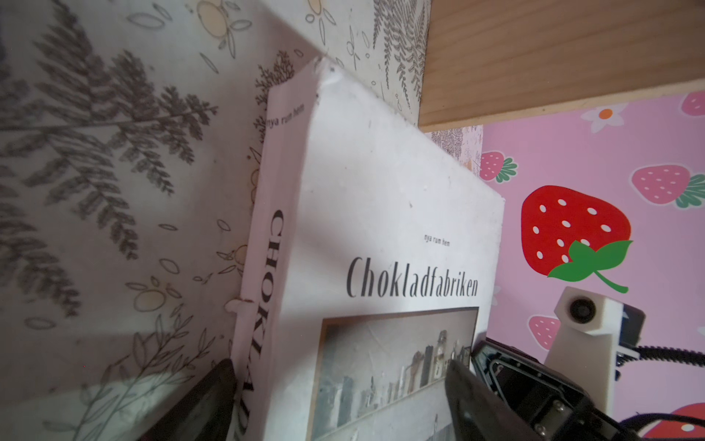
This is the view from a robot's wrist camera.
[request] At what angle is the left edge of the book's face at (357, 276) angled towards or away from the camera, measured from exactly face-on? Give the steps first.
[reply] Normal (right, down, forward): x=0.68, y=0.07, z=-0.73
Result: towards by 45 degrees
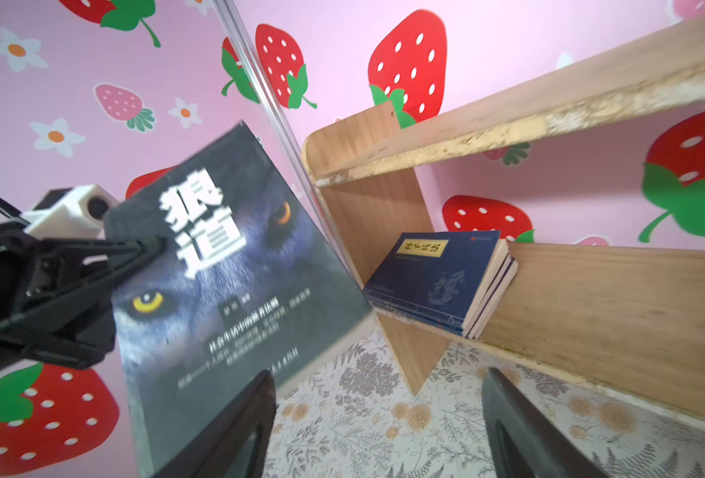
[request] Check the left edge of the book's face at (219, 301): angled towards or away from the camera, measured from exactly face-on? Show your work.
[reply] Normal (right, down, forward): x=-0.20, y=-0.44, z=-0.88
Result: away
